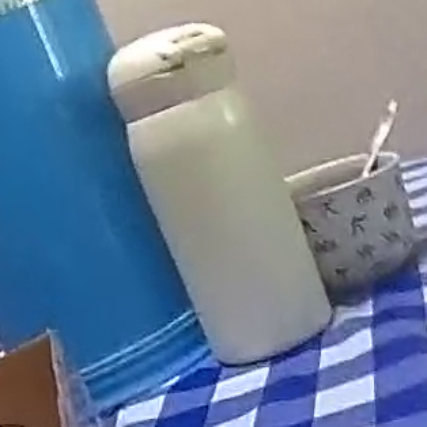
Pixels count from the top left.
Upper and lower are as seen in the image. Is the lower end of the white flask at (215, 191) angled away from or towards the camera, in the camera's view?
Away from the camera
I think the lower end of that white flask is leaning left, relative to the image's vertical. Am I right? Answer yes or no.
No
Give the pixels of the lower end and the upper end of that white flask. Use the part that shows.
(278, 354) and (153, 32)
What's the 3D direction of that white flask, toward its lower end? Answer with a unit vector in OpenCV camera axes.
x=0.36, y=0.91, z=0.18
